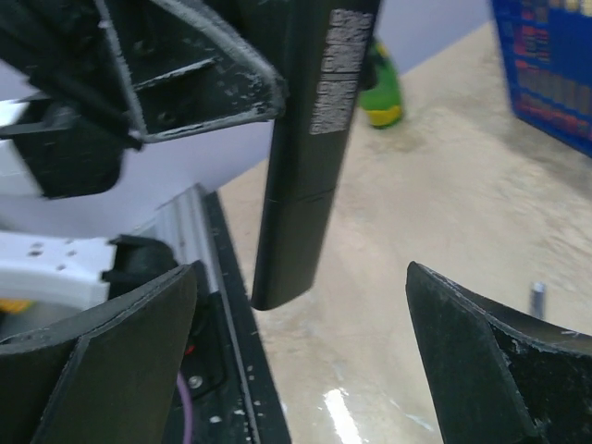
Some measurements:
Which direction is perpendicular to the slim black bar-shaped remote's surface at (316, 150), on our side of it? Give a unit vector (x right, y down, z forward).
[0.60, 0.50, -0.62]
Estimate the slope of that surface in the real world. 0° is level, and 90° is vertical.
83 deg
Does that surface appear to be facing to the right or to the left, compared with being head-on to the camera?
right
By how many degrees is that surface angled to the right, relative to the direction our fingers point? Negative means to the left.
38
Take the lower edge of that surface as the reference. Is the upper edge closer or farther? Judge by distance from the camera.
closer
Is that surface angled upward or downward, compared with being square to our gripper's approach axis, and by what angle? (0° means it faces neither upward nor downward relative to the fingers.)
up by 10 deg
